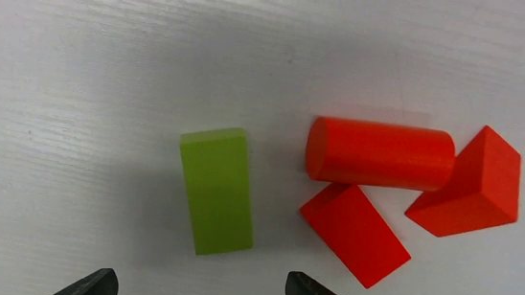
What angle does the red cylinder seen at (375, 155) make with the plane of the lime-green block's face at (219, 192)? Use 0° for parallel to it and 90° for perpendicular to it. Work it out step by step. Ends: right (453, 165); left (306, 146)
Axis, left to right (right, down, forward): x=0.97, y=0.13, z=0.19
Other normal: x=0.19, y=0.31, z=-0.93
Result: 2°
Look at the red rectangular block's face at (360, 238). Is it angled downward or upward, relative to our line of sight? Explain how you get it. Normal (right, down, forward): x=0.17, y=0.24, z=-0.95
Result: downward
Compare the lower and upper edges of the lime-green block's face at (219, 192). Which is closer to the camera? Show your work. Normal (right, down, forward): x=0.19, y=0.31, z=-0.93
Result: the upper edge
